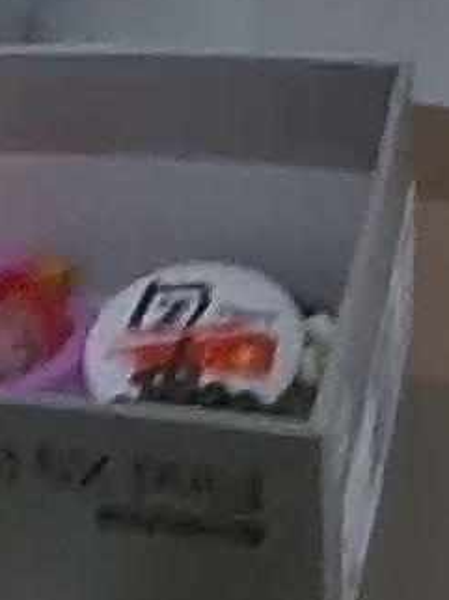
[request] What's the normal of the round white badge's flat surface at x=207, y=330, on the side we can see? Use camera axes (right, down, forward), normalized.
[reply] x=-0.11, y=-0.69, z=-0.72
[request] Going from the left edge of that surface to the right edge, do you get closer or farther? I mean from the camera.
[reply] closer
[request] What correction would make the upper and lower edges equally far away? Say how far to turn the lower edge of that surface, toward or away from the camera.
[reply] turn it 42 degrees away from the camera
